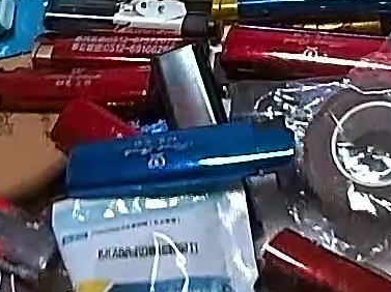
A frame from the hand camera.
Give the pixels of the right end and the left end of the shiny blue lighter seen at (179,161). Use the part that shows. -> (294,143) and (64,176)
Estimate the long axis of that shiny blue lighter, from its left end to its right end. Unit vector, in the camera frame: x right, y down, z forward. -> x=0.97, y=-0.15, z=-0.19
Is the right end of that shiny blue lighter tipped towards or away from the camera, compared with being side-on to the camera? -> towards the camera
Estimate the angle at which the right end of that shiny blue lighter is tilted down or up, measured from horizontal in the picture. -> up by 8°
